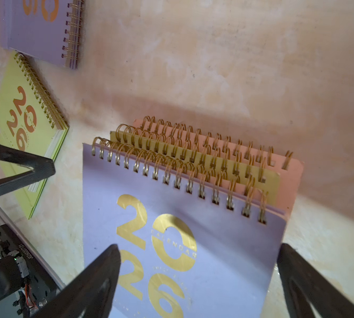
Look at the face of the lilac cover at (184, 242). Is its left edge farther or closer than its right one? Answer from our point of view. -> Farther
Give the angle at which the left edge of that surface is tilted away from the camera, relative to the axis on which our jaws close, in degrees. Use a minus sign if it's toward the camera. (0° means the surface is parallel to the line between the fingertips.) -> 26
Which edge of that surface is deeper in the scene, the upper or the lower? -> The lower edge
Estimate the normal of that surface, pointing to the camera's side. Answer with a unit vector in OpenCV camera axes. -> (-0.53, 0.18, -0.83)
